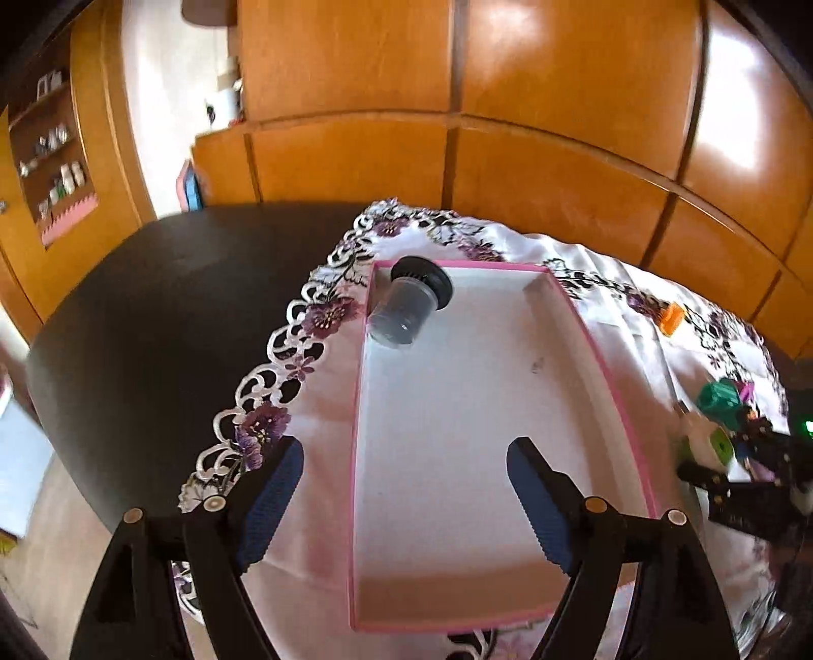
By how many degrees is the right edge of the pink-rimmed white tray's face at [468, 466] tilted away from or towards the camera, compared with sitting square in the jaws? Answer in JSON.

{"direction": "none", "degrees": 0}

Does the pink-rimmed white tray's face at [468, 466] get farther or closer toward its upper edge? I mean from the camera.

farther

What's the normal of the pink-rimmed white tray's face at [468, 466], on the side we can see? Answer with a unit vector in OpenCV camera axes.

x=0.01, y=-0.70, z=-0.71

